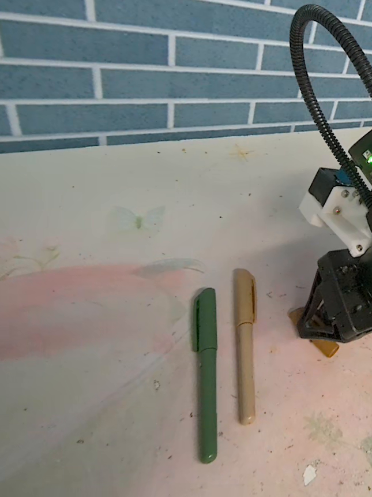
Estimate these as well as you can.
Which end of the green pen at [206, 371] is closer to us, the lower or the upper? Lower
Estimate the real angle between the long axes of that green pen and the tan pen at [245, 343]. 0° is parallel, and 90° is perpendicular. 3 degrees
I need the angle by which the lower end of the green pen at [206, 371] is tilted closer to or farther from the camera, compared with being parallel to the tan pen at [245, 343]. Farther by 1 degree
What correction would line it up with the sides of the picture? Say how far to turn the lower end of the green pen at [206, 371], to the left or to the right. Turn it left by 1 degree
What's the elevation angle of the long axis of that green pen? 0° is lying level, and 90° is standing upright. 1 degree
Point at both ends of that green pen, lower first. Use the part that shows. [209, 463] and [205, 288]
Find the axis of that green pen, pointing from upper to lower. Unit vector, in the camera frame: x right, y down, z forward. x=0.02, y=0.78, z=-0.63
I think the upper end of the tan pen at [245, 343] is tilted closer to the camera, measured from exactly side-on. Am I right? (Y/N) N
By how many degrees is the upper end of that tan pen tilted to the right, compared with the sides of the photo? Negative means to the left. -1
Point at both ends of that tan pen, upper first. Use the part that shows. [244, 268] and [246, 424]
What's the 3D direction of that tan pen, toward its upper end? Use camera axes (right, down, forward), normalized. x=0.04, y=-0.77, z=0.63
